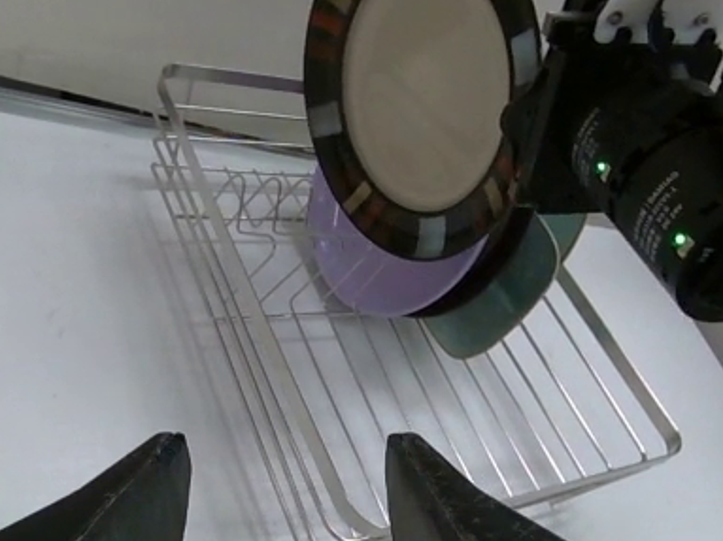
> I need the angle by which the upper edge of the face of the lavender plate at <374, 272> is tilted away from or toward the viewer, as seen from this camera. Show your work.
Normal (right, down, forward): x=-0.69, y=-0.05, z=-0.72
Result: 4° away from the viewer
